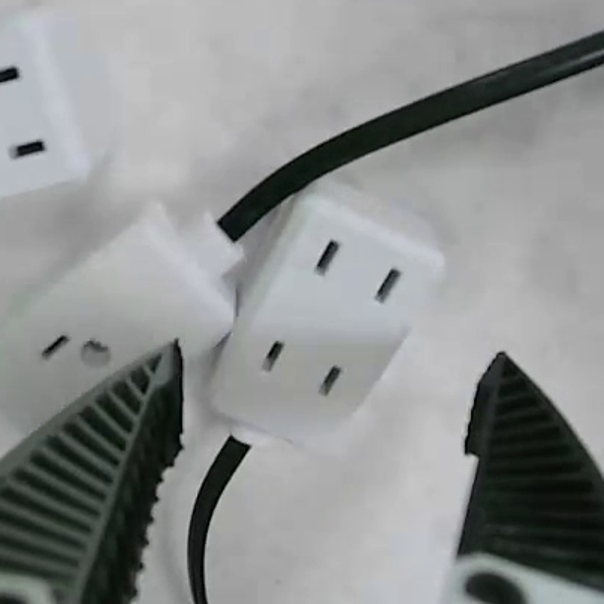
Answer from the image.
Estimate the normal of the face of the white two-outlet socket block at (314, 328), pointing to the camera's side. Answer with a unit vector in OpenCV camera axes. [0.06, 0.53, -0.85]
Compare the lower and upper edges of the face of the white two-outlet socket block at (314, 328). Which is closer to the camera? the upper edge
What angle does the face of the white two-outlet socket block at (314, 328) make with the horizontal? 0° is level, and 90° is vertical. 3°
